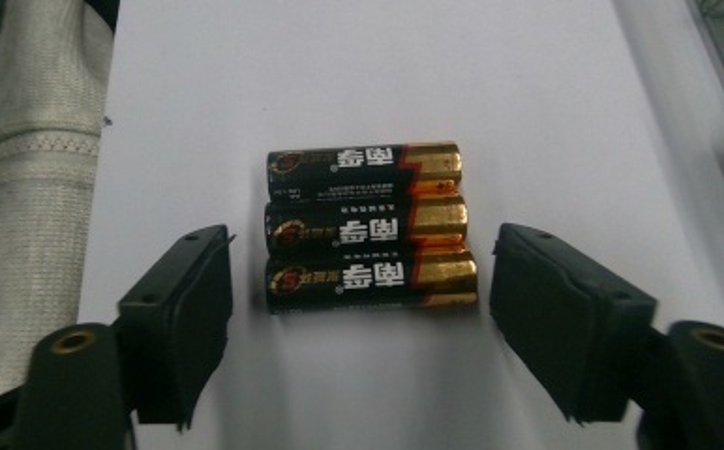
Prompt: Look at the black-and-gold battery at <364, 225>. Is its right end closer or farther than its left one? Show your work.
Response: Ends: right <466, 220>; left <266, 230>
Axis, left to right (right, down, forward): (0.99, -0.05, 0.14)
Result: Farther

